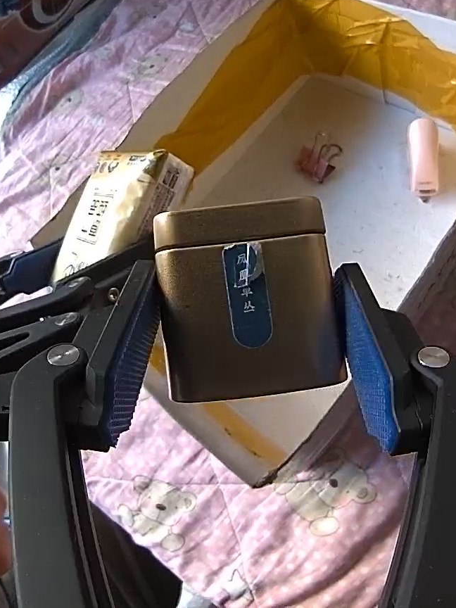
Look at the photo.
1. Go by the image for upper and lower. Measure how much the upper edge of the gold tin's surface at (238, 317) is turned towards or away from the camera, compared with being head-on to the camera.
6 degrees towards
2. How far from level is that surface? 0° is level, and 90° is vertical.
27 degrees
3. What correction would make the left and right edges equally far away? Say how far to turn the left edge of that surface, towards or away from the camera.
turn it 2 degrees towards the camera
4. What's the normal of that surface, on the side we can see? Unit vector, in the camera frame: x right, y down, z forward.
(-0.06, 0.07, -1.00)
